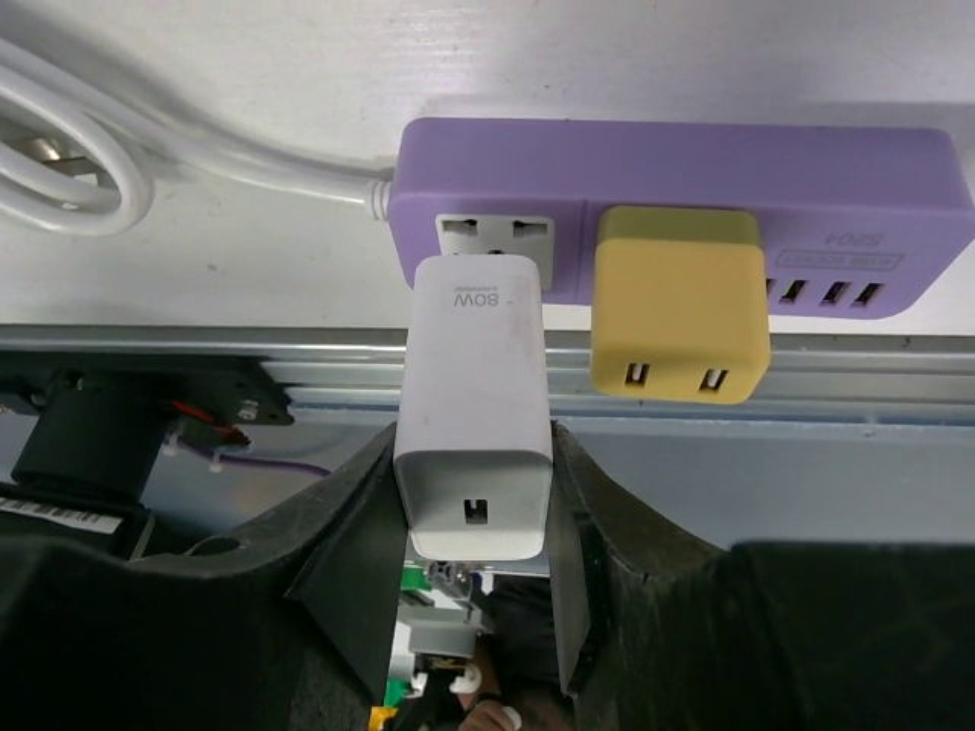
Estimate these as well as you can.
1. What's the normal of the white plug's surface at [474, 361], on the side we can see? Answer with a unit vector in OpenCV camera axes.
x=-0.01, y=-0.57, z=-0.82
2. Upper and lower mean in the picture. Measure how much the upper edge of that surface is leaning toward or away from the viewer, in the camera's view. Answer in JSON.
{"direction": "away", "degrees": 35}
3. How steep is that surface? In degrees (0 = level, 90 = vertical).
85 deg
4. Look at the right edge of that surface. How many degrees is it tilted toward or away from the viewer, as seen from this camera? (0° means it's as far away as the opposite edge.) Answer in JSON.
{"direction": "toward", "degrees": 2}
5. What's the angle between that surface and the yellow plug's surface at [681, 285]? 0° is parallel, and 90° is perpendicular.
8 deg
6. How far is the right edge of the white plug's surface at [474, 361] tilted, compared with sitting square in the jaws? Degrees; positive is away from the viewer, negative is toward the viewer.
1
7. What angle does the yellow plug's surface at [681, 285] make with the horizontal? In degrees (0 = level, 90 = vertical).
88 deg
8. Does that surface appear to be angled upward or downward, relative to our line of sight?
Up
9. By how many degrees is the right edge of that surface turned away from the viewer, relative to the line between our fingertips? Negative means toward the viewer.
-4
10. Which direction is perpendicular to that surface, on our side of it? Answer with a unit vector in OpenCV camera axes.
x=-0.09, y=-0.47, z=-0.88
